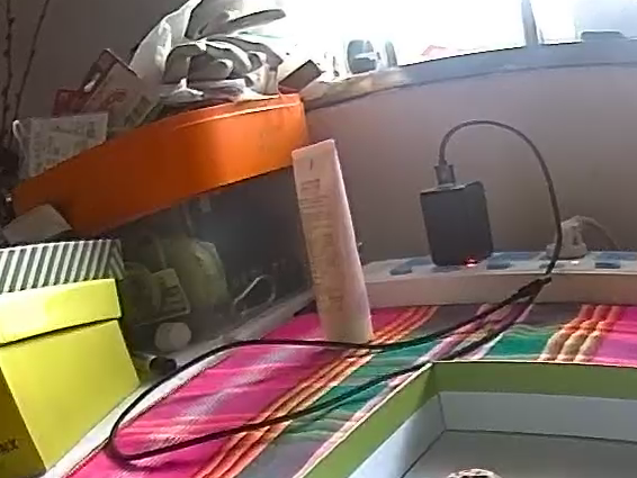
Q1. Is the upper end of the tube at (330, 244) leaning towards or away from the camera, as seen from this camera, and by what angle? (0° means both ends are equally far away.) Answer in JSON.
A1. {"direction": "towards", "degrees": 3}

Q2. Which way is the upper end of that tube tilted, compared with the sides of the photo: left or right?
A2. left

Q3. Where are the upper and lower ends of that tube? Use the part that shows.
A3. (312, 143) and (350, 346)

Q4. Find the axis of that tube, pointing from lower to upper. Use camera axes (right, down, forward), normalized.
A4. x=-0.20, y=-0.98, z=-0.04

